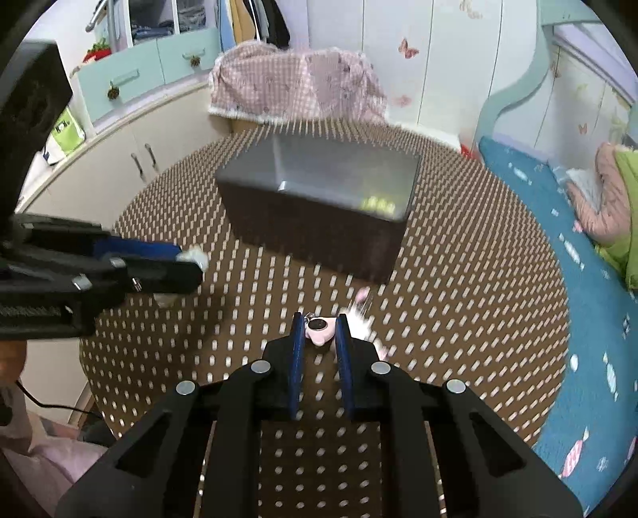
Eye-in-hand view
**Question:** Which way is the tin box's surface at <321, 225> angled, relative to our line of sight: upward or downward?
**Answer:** Downward.

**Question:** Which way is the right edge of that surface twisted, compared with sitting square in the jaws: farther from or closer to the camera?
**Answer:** Closer to the camera.

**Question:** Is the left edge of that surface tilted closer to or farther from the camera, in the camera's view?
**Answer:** Farther from the camera.

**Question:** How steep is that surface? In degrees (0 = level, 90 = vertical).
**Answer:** 89 degrees.

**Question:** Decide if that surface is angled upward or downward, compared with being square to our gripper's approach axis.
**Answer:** Downward.

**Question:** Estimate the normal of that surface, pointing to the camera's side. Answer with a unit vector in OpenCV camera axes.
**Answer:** [-0.40, 0.71, -0.59]

